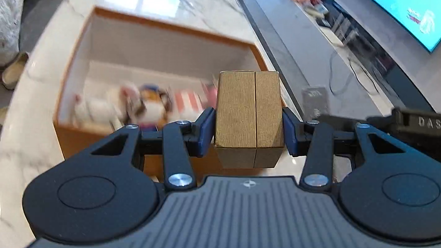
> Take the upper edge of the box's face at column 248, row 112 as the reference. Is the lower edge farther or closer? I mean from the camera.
closer
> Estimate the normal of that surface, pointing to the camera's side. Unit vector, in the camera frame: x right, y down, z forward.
(-0.11, -0.33, -0.94)
